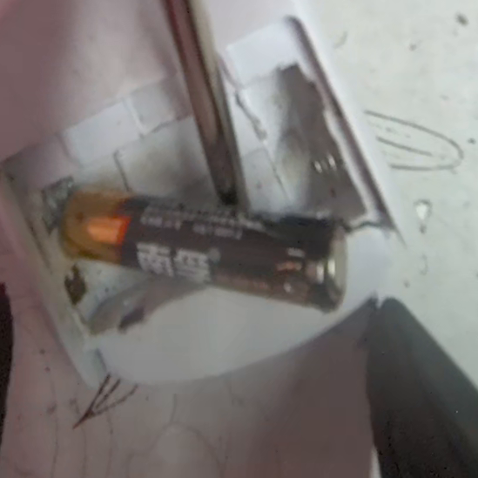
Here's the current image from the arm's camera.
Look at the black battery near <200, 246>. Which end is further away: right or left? Left.
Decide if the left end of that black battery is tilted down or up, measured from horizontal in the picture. Up.
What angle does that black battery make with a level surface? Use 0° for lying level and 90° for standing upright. 16°.
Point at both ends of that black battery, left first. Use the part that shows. <62, 214> and <344, 280>
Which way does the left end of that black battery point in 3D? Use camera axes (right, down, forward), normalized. x=-0.95, y=-0.17, z=0.26
